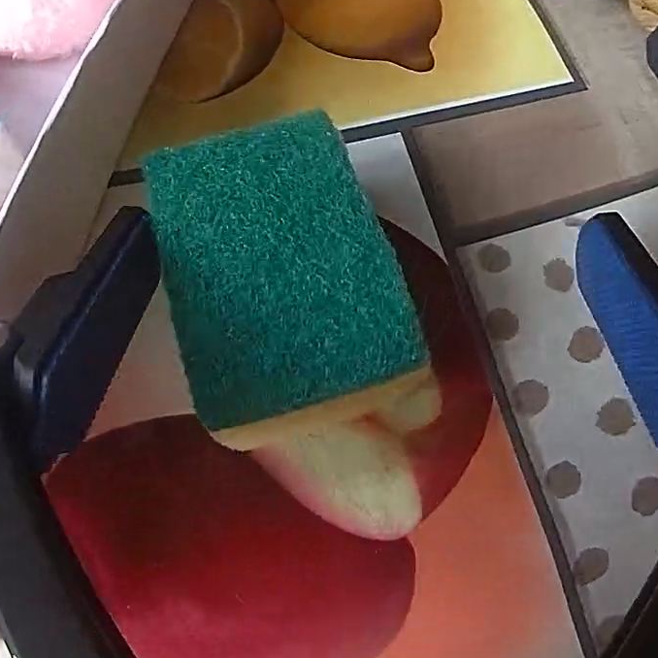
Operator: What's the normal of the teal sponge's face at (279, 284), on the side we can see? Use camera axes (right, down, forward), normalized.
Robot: x=-0.04, y=-0.26, z=-0.96
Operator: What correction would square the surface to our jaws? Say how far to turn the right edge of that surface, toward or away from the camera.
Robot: 0 deg.
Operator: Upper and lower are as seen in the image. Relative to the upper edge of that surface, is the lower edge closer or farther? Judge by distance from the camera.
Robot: Closer.
